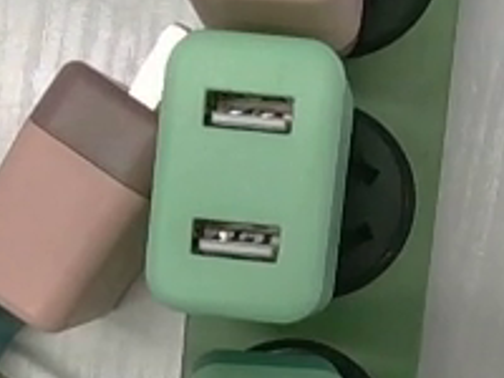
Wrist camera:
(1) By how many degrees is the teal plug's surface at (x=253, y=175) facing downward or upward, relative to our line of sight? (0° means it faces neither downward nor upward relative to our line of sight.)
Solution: upward by 5°
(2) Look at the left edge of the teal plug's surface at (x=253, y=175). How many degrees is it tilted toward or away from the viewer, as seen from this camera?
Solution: away from the viewer by 6°
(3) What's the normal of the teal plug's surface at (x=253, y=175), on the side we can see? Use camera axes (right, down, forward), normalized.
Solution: x=-0.11, y=-0.07, z=-0.99
